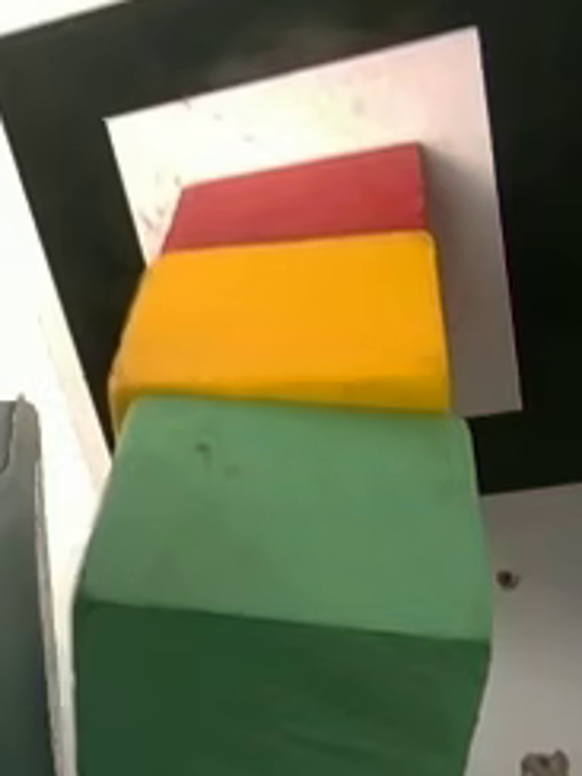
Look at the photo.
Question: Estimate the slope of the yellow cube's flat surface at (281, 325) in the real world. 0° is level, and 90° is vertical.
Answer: 89 degrees

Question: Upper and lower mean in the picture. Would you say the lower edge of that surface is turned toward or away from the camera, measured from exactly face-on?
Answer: Toward

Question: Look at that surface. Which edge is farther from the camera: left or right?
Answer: Left

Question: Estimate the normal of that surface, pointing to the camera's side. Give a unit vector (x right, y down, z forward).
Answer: x=-0.09, y=-0.86, z=-0.50

